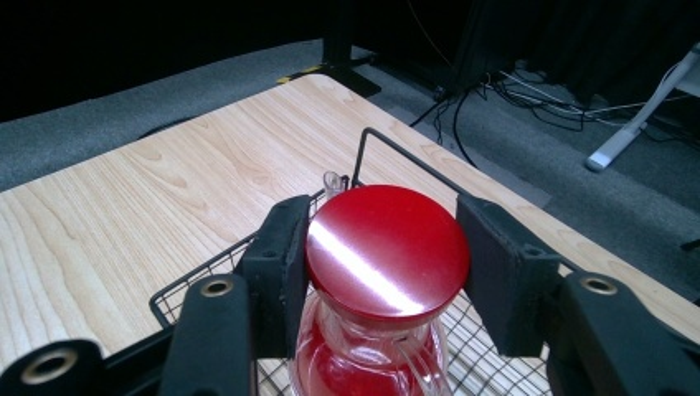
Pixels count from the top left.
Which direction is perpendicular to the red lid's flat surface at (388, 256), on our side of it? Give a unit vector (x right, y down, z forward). [0.04, -0.65, -0.76]
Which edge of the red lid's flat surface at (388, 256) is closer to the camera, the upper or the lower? lower
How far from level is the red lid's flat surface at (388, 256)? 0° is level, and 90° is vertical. 4°
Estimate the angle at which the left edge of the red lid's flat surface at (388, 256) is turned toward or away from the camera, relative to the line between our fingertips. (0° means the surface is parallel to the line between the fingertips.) 2° toward
